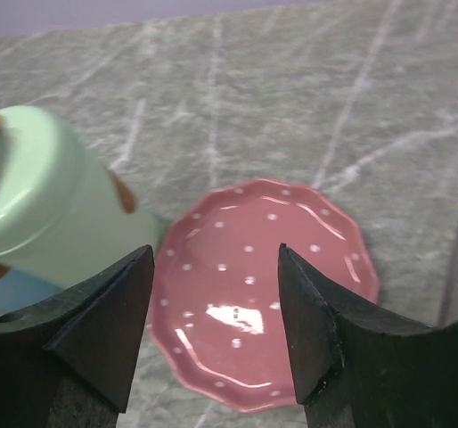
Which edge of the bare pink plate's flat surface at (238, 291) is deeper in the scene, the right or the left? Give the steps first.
Normal (right, down, forward): [-0.25, -0.44, -0.86]
Result: left
